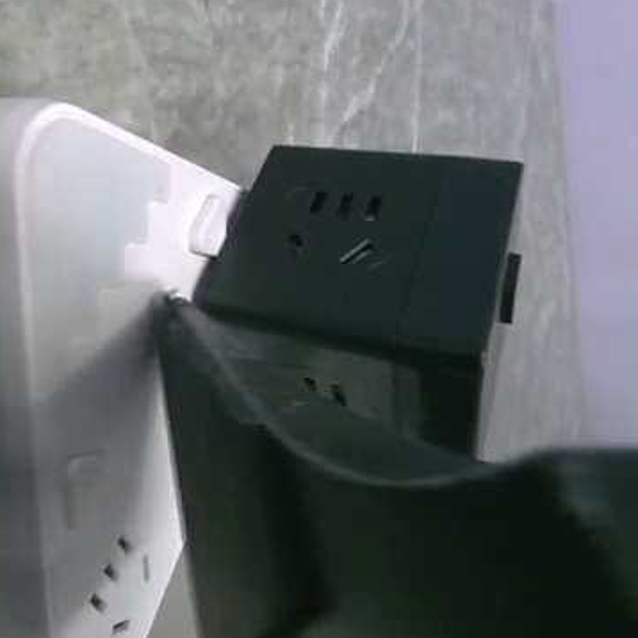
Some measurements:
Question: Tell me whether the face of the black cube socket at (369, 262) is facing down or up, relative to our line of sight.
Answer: Up

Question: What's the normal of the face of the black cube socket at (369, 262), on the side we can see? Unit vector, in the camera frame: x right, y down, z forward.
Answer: [-0.11, -0.56, -0.82]

